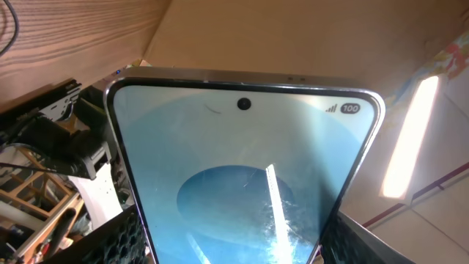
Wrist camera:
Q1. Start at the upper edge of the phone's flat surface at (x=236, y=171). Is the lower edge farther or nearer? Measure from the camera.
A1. Farther.

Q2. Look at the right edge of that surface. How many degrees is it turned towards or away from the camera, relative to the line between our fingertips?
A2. Towards the camera by 1 degree.

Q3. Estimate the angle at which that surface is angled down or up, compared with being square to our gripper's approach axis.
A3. Down by 4 degrees.

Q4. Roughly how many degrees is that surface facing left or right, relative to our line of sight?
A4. Left by 1 degree.

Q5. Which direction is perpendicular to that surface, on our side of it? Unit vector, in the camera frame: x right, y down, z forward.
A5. [-0.02, 0.50, -0.86]

